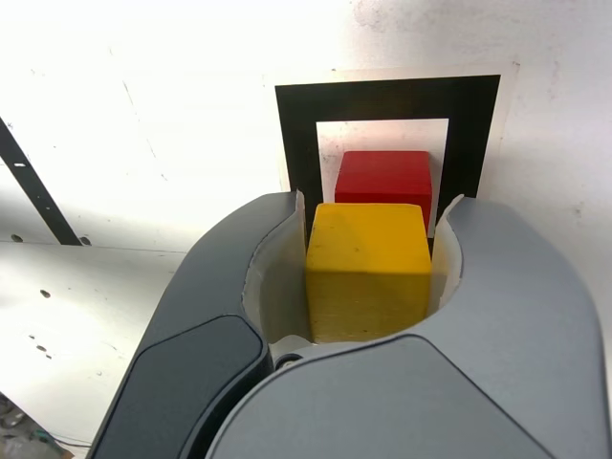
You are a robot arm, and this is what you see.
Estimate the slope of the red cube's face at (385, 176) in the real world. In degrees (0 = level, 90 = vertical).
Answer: 88°
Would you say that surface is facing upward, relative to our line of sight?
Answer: yes
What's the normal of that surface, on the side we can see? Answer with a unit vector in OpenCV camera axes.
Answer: (-0.08, -0.80, -0.59)
